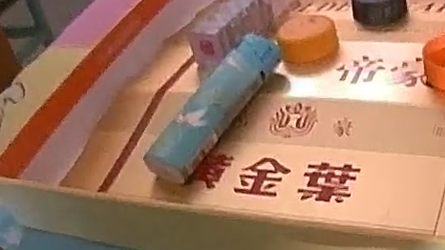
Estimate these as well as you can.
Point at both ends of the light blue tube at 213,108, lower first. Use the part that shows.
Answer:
157,179 and 271,39
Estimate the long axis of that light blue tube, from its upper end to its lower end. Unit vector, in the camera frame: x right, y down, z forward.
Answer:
(-0.56, 0.71, -0.43)
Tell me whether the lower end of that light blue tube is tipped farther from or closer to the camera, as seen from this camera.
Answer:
closer
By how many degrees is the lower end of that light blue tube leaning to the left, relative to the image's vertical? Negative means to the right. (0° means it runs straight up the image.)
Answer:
39
